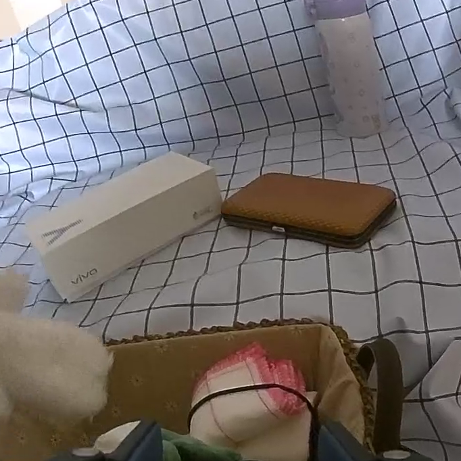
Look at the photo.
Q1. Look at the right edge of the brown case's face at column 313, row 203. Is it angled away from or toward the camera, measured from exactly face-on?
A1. toward

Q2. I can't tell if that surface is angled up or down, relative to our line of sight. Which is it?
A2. up

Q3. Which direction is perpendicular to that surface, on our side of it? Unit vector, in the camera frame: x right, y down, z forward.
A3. x=-0.28, y=-0.83, z=-0.48

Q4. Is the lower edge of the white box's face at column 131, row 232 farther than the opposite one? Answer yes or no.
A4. yes

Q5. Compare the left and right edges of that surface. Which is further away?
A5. the right edge

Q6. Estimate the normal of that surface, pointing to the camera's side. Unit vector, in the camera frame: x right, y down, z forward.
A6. x=0.52, y=0.29, z=-0.81

